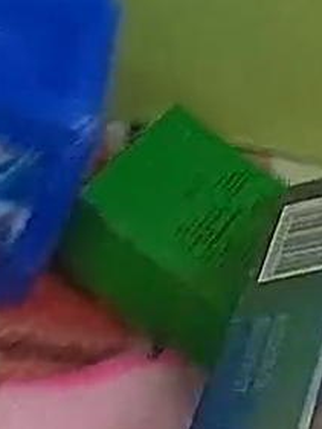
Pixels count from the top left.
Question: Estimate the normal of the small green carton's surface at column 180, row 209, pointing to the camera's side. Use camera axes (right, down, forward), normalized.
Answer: x=0.43, y=-0.68, z=-0.59

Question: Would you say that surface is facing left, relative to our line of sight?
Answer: no

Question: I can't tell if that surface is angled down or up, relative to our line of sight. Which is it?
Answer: up

